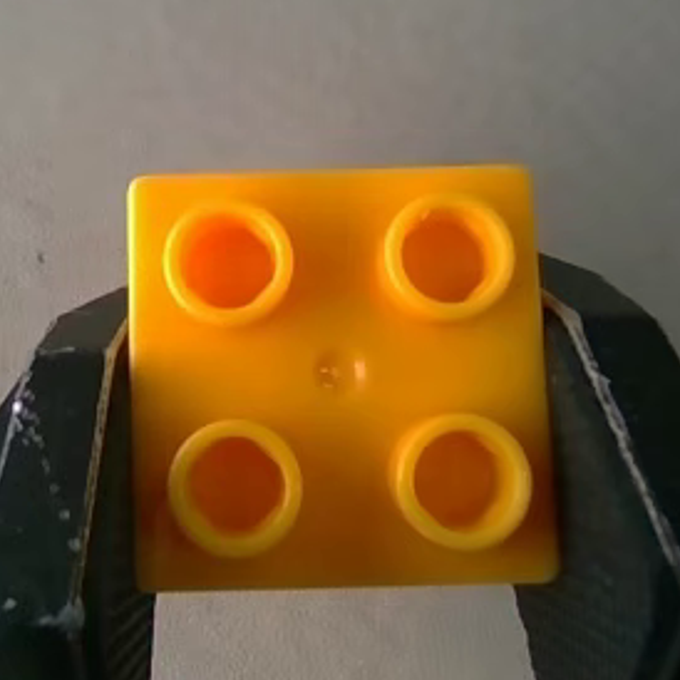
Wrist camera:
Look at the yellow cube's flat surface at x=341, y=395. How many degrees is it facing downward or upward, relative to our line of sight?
up by 3°
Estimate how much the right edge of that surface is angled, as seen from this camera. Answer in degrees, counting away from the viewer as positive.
3
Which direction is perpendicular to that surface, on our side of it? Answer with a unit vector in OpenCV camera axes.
[0.04, -0.11, -0.99]
